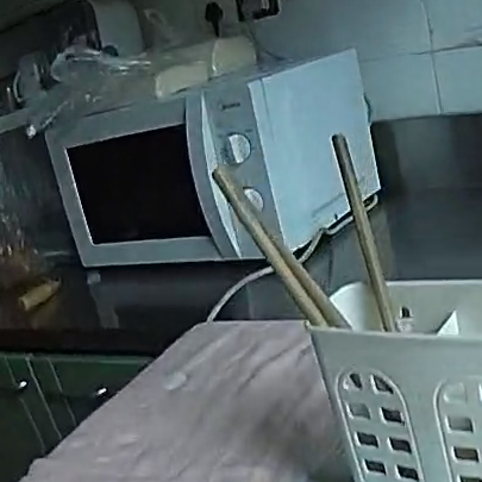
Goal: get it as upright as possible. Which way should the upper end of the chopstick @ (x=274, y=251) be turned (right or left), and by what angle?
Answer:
Turn it right by 22°.
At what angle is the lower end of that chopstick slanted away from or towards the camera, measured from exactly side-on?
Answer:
Away by 8°.
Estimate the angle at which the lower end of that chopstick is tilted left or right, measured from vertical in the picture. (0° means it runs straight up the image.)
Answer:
Right by 37°.
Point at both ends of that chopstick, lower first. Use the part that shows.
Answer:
(x=337, y=333) and (x=214, y=168)
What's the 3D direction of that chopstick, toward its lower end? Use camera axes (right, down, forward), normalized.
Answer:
(0.61, 0.79, 0.09)
